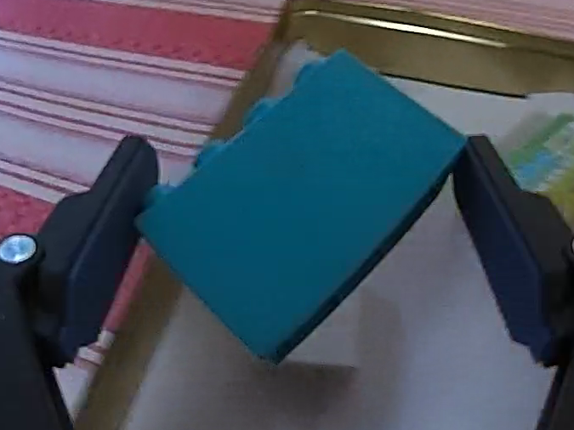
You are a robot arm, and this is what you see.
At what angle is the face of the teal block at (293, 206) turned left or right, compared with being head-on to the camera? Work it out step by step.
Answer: Normal (right, down, forward): (-0.03, -0.34, -0.94)
Result: Left by 1°.
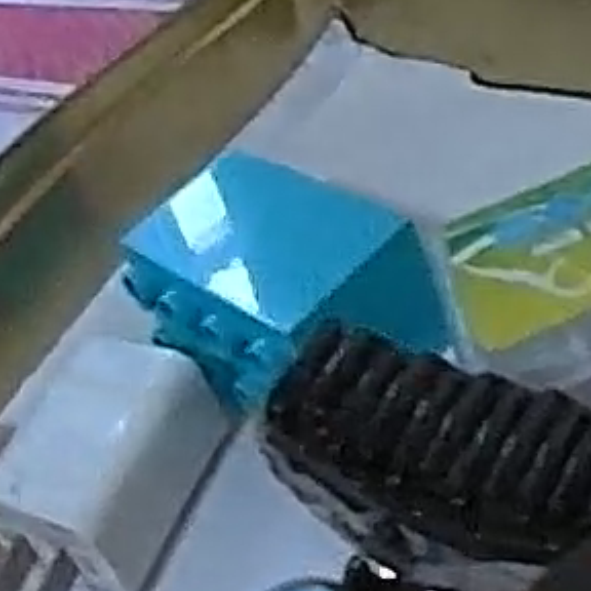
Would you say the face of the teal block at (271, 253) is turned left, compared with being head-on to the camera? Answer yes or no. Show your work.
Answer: Normal (right, down, forward): (-0.35, -0.75, -0.56)
Result: Yes.
